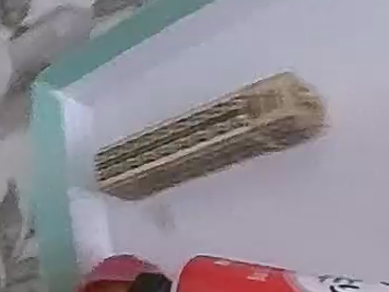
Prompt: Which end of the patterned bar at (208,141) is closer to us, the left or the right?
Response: right

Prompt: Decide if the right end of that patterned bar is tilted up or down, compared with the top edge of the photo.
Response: up

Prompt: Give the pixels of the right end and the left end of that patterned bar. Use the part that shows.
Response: (321,98) and (95,185)

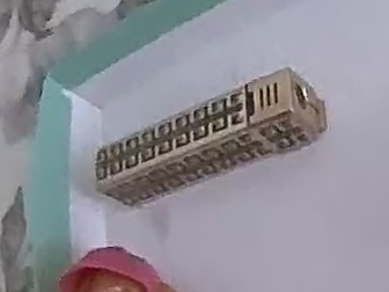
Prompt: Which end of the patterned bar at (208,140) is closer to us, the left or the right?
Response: right

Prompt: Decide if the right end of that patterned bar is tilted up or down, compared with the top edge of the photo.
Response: up

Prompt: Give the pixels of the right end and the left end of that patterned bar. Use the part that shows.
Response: (322,95) and (95,189)

